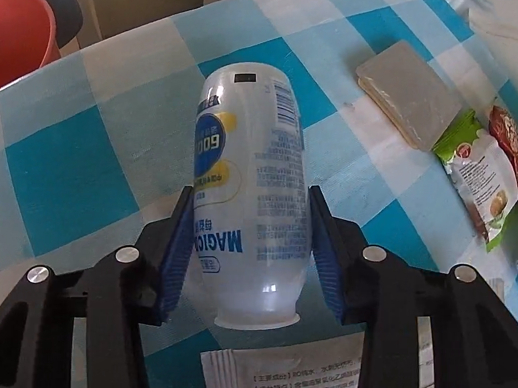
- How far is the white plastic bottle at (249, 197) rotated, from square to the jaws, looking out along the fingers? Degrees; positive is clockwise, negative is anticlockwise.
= -3
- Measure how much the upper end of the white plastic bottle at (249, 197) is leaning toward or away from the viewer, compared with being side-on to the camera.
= 10° away from the viewer
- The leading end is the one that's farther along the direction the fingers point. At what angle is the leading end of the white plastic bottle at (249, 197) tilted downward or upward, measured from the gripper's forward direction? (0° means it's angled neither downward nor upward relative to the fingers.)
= 52° upward
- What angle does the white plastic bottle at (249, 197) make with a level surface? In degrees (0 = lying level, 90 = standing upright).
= 5°
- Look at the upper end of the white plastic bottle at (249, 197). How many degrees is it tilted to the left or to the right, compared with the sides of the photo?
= 2° to the left
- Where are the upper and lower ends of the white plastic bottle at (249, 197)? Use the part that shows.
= (246, 62) and (254, 330)
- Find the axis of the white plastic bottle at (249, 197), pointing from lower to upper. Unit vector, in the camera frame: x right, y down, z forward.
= (-0.04, -0.99, 0.15)
